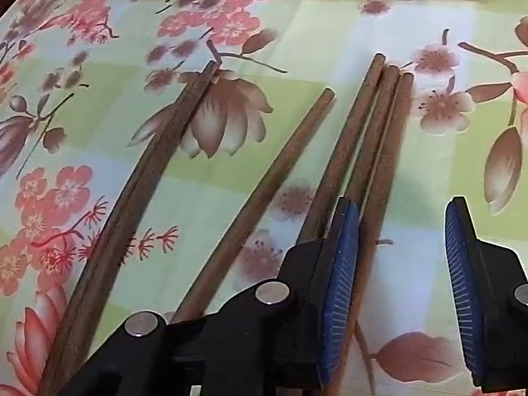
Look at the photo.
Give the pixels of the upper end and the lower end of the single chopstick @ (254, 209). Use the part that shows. (332, 91) and (181, 328)
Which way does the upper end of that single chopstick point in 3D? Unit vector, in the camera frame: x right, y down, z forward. (0.53, -0.81, 0.26)
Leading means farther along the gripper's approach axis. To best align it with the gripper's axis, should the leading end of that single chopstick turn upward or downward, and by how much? turn it downward by 37°
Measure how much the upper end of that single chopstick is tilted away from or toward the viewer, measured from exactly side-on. away from the viewer by 14°
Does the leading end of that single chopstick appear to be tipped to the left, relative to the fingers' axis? nope
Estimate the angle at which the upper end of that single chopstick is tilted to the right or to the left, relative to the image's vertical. to the right by 33°
